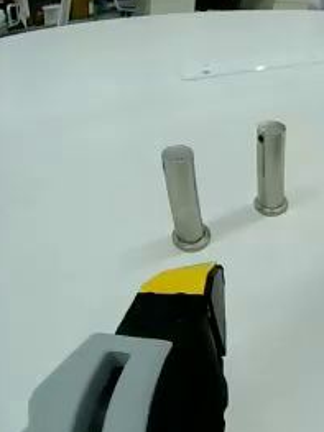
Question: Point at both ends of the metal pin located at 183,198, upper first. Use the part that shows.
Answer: 175,146 and 194,250

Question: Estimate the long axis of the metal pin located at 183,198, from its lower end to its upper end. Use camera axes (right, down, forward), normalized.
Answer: x=-0.18, y=-0.75, z=-0.64

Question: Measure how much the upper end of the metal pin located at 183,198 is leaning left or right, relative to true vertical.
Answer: 0 degrees

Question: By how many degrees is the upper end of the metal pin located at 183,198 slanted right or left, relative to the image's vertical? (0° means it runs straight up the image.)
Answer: 10 degrees left

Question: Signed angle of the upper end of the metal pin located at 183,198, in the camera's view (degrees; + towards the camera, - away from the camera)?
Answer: 38

